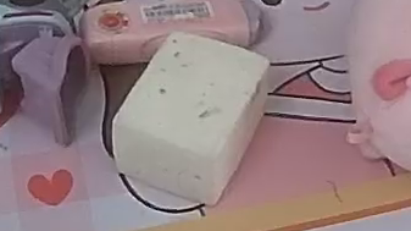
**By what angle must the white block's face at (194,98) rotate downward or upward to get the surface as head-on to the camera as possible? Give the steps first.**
Normal (right, down, forward): (0.02, -0.64, -0.77)
Result: Turn it 41 degrees downward

